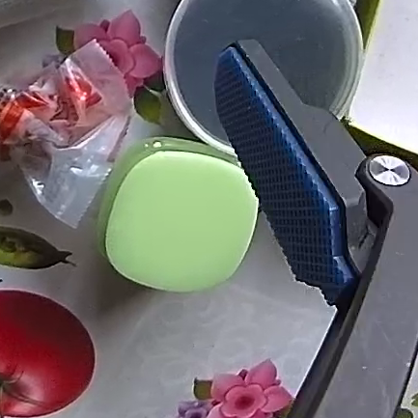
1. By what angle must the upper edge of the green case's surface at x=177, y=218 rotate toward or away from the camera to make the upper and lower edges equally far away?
Turn it away from the camera by 9 degrees.
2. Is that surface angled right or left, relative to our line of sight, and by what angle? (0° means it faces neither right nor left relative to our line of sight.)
Right by 5 degrees.
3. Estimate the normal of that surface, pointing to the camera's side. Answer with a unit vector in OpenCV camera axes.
(0.14, 0.14, -0.98)
